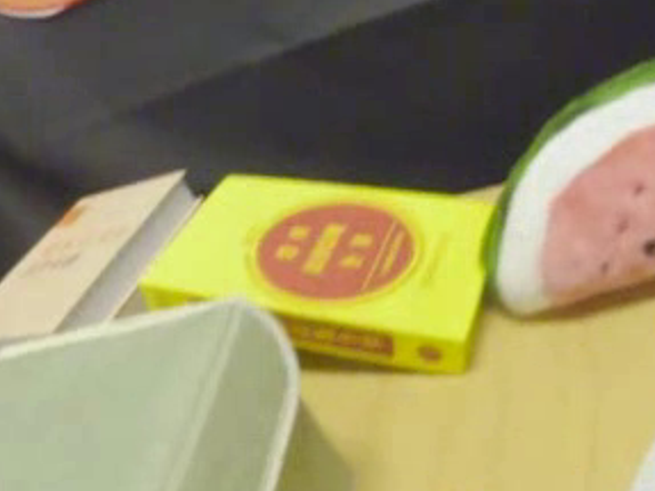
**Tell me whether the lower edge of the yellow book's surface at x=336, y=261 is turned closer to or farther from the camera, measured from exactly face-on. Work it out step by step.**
Normal (right, down, forward): (-0.13, -0.71, -0.69)
Result: closer

